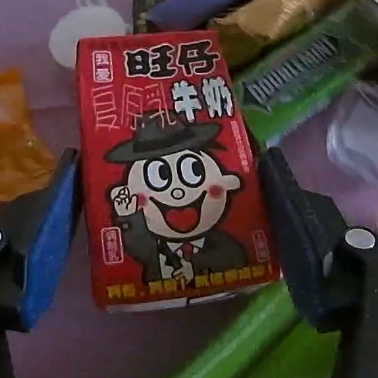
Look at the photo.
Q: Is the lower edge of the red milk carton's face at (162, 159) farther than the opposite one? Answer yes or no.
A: no
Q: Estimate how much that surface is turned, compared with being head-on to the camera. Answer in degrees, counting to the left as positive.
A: -1
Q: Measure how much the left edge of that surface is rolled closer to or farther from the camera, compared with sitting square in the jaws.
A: 1 degree closer to the camera
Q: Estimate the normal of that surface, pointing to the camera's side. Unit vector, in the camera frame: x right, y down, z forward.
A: [0.07, -0.30, -0.95]
